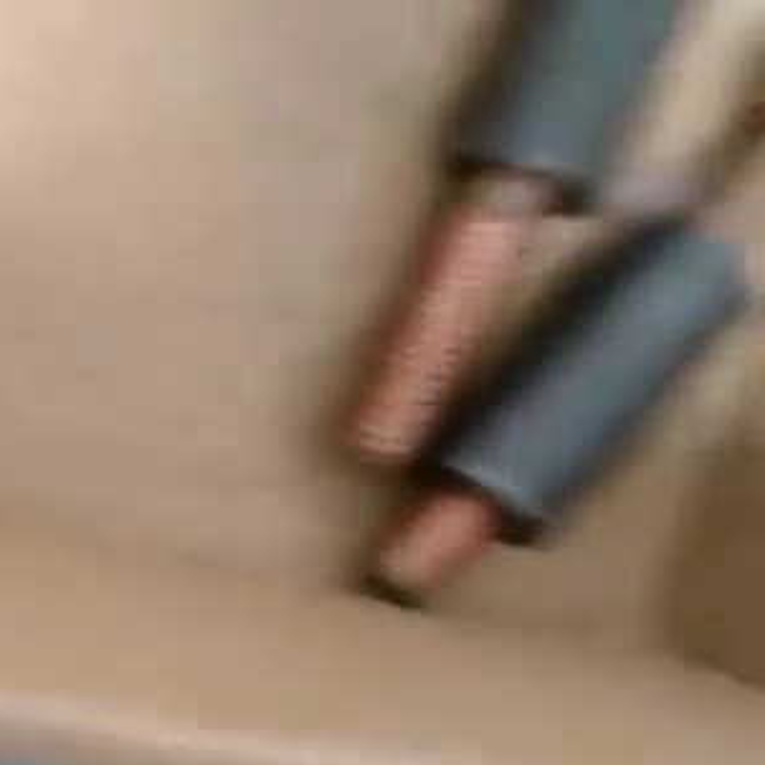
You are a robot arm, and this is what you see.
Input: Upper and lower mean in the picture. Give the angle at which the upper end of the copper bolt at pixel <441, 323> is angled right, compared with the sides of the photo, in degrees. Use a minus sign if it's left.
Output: 26
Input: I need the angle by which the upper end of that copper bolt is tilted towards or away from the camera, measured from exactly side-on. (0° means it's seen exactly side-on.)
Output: 5 degrees away from the camera
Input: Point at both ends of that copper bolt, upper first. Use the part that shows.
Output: <516, 170> and <372, 463>
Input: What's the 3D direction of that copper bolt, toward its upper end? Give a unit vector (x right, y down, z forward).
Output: x=0.40, y=-0.92, z=0.03
